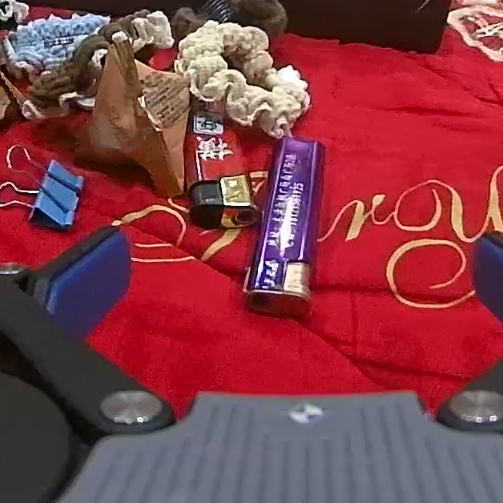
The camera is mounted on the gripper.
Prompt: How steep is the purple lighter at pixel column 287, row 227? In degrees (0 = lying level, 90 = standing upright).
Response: 0 degrees

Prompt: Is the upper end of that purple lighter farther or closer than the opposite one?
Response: Farther

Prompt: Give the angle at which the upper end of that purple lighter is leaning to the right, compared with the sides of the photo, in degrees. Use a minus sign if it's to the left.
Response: 9

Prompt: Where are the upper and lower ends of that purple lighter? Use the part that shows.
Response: column 302, row 139 and column 273, row 315

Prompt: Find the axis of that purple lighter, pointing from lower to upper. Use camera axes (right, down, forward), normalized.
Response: [0.16, -0.73, 0.66]

